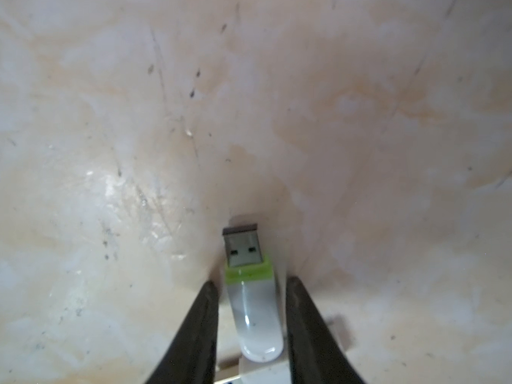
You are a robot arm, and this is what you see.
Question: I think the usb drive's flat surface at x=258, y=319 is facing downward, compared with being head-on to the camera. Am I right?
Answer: yes

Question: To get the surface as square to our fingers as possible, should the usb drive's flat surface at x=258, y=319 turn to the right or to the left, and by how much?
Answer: turn it 5 degrees left

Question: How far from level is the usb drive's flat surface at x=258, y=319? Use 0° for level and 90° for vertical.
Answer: 4 degrees

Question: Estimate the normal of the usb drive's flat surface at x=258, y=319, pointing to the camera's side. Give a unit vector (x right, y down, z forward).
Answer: [0.10, 0.46, -0.88]

